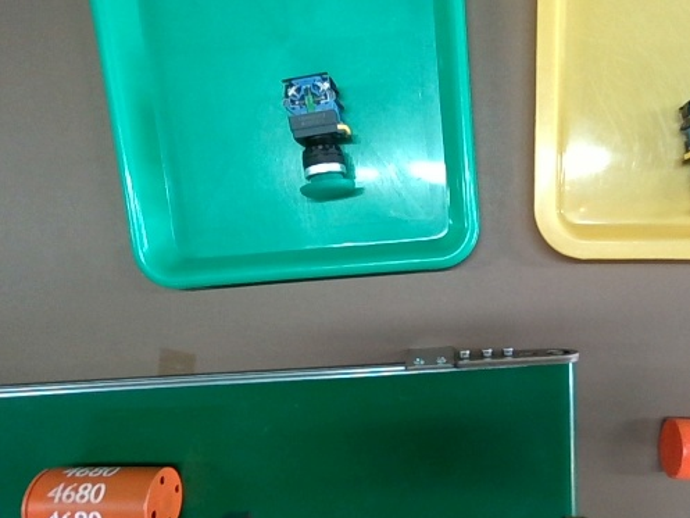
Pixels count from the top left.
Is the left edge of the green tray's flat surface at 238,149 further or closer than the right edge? further
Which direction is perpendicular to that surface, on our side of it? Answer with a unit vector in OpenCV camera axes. [-0.21, 0.03, -0.98]
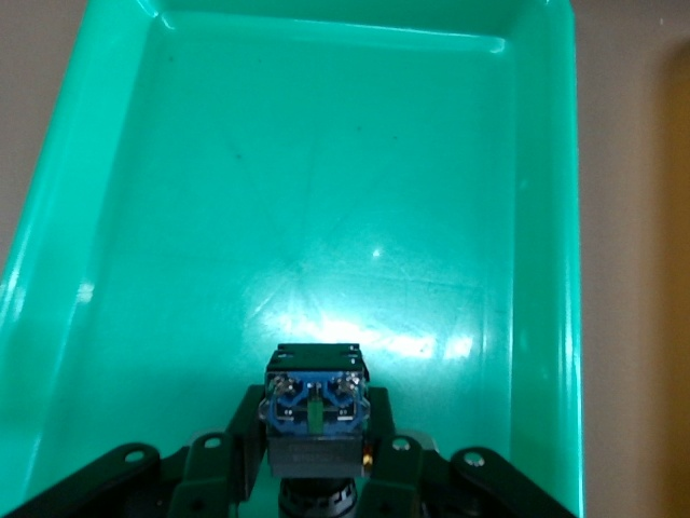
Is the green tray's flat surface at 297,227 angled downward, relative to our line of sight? no
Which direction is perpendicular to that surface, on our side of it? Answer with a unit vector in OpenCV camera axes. [-0.02, -0.25, -0.97]
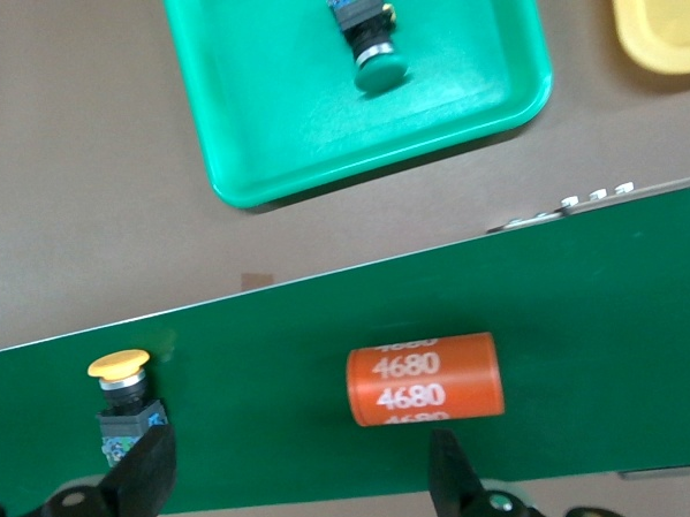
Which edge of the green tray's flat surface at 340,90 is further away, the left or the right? the left edge
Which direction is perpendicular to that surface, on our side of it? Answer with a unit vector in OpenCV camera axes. [-0.23, 0.05, -0.97]
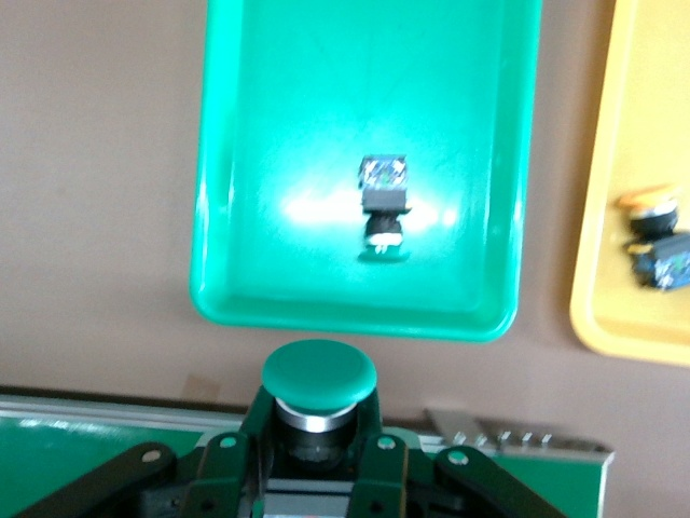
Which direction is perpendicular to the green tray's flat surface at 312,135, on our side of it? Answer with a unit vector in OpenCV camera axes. [-0.01, 0.02, -1.00]
